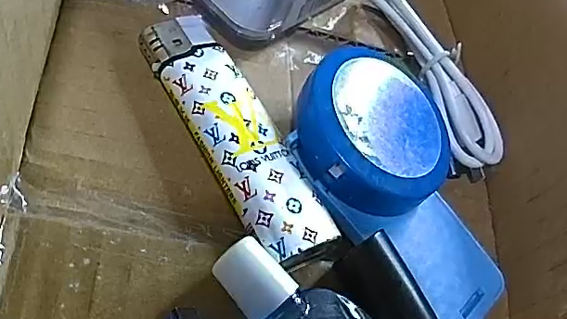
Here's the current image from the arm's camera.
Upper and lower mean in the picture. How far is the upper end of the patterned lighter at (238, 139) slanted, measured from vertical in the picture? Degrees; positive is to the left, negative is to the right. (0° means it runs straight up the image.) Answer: 31
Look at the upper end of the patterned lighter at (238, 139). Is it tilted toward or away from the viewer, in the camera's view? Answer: away from the viewer
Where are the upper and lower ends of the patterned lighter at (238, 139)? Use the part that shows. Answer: (160, 18) and (309, 263)
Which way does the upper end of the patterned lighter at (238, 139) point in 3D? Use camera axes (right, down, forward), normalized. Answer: x=-0.50, y=-0.79, z=0.36
